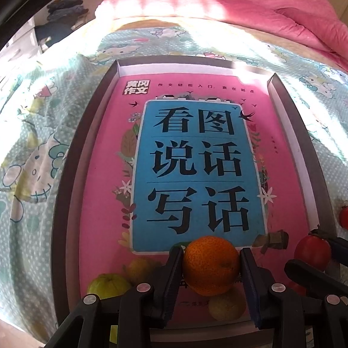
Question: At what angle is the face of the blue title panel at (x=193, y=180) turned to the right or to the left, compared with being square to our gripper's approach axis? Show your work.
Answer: Normal (right, down, forward): (-0.01, -0.47, -0.88)
Fingers: (0.20, -0.10, 0.98)
Result: to the right by 12°

